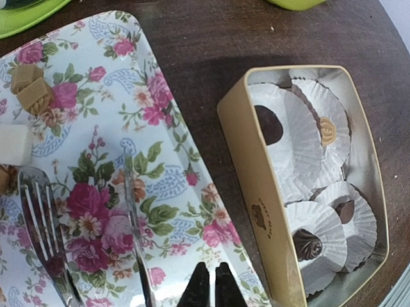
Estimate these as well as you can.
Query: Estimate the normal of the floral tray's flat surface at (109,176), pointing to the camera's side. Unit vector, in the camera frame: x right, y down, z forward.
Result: x=0.27, y=-0.16, z=-0.95
